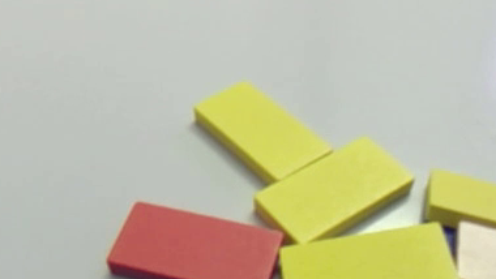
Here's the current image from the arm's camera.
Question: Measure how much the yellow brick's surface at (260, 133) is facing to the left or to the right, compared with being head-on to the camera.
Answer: 0 degrees

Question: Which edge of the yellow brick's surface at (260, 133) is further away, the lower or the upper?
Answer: upper

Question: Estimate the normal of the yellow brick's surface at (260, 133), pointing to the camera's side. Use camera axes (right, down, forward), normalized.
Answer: (-0.02, -0.70, -0.71)

